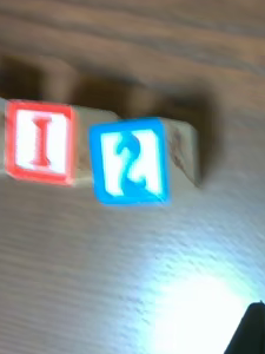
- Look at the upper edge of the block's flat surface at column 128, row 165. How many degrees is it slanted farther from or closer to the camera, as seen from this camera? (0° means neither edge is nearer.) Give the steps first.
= Normal (right, down, forward): x=-0.48, y=0.08, z=-0.87
Result: 4 deg closer
